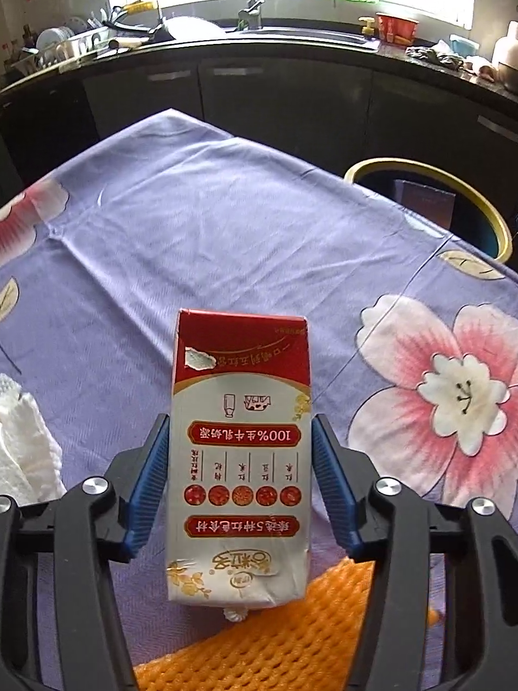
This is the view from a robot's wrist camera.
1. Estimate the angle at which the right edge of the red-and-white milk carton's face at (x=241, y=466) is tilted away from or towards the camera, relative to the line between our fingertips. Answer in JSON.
{"direction": "away", "degrees": 3}
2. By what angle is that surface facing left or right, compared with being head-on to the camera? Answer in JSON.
{"direction": "right", "degrees": 4}
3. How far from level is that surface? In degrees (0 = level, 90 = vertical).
14°
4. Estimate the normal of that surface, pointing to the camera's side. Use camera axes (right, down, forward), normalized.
x=0.11, y=-0.32, z=-0.94
